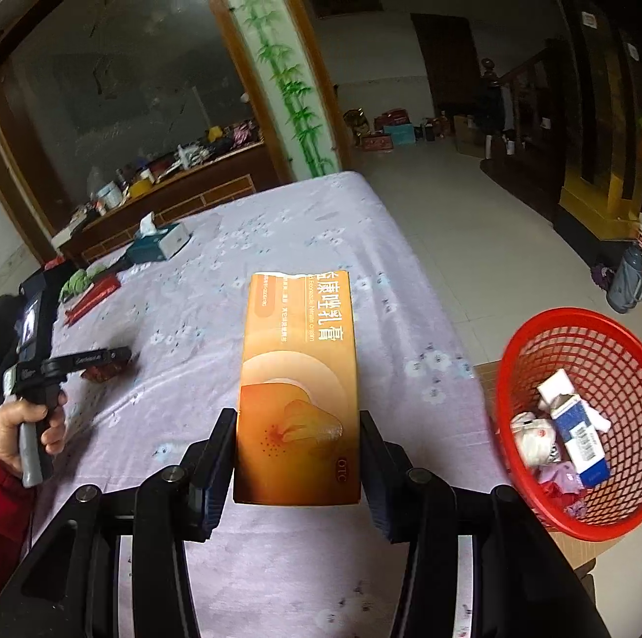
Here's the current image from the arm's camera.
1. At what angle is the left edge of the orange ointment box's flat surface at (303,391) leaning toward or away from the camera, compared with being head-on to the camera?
away by 4 deg
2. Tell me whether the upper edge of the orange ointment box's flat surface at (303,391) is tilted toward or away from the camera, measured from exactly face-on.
away
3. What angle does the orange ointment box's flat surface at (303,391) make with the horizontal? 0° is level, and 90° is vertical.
22 deg
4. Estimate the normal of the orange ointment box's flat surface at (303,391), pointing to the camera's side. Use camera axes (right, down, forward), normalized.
(-0.01, -0.49, -0.87)
